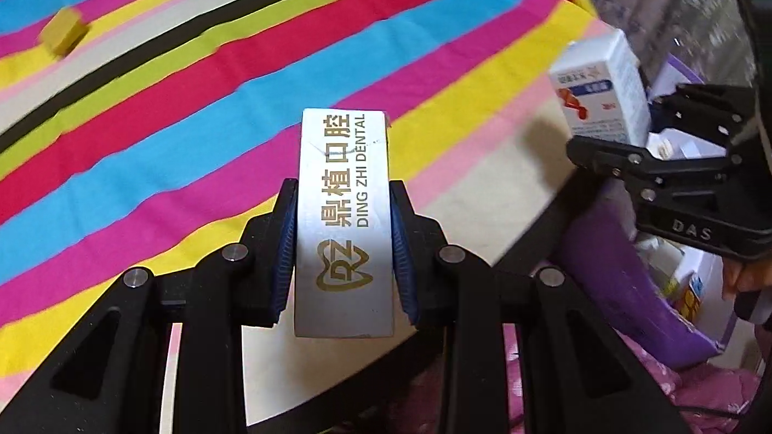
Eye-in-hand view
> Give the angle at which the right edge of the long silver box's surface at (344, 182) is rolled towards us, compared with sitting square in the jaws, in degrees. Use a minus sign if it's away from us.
0
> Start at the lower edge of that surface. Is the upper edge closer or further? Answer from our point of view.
further
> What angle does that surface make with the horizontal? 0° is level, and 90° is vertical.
8°
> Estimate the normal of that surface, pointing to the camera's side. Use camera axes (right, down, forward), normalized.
x=0.13, y=-0.26, z=-0.96
